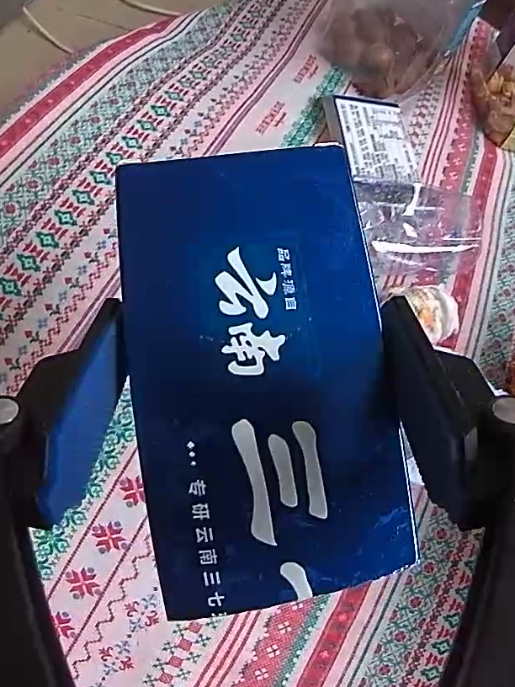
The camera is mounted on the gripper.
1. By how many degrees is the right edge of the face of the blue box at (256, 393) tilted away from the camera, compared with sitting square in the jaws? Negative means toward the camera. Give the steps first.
Normal (right, down, forward): [0.08, -0.18, -0.98]
Line between the fingertips: [1.00, 0.00, 0.02]
Result: 3
